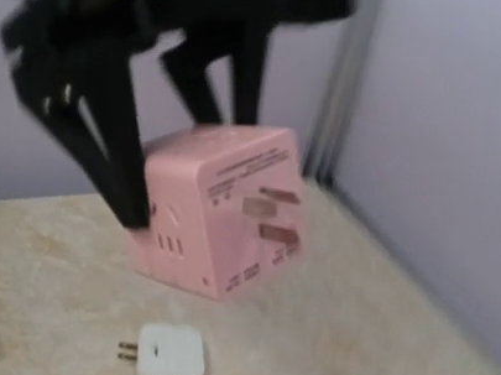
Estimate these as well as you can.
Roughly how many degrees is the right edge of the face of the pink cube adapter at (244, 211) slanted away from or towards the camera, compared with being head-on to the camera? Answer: 44° away
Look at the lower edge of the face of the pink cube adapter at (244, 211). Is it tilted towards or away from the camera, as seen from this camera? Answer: away
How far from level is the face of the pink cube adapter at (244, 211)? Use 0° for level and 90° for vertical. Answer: 65°
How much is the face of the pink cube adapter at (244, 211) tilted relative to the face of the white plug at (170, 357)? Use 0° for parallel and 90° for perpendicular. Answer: 65°
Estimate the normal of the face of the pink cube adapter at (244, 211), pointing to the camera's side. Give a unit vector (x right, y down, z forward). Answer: x=0.70, y=0.10, z=-0.71
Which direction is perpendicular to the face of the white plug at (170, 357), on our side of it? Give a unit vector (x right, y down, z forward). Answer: x=0.22, y=-0.84, z=-0.49
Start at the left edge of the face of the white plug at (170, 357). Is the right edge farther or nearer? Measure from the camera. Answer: farther
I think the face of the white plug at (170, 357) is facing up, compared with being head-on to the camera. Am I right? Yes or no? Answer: yes
